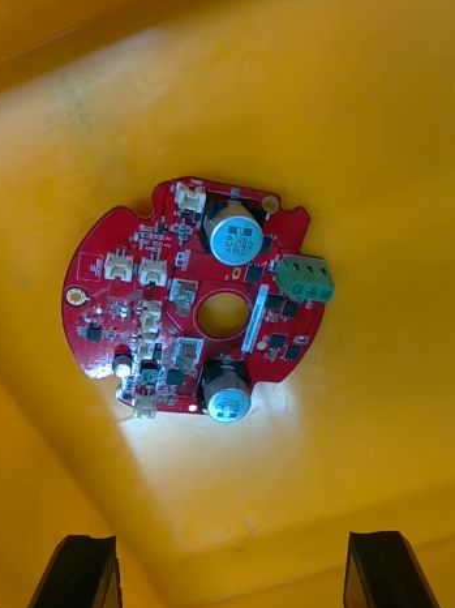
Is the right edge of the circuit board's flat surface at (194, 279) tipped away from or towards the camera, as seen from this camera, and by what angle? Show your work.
Normal (right, down, forward): (0.17, 0.48, -0.86)
Result: 7° away from the camera.

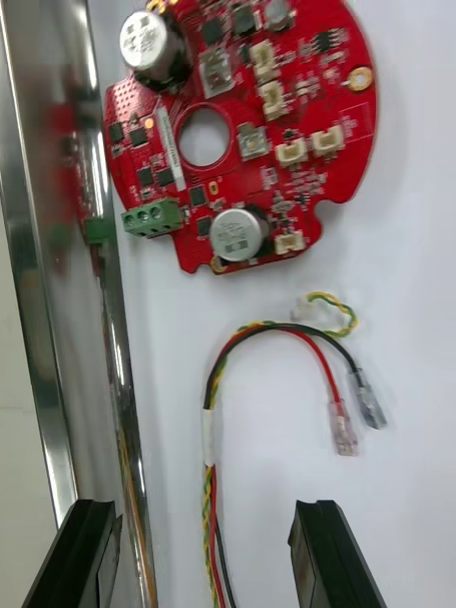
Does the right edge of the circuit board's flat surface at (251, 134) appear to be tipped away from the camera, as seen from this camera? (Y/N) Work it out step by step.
Normal (right, down, forward): (-0.27, 0.21, -0.94)
Result: N

